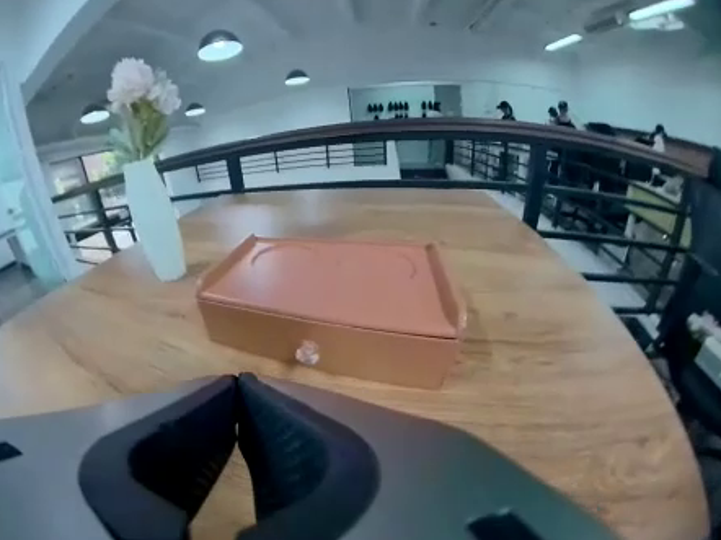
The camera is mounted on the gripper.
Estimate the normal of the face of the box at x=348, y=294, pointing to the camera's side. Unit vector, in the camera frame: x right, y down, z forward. (0.06, -0.81, -0.58)
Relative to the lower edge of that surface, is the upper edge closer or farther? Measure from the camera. farther
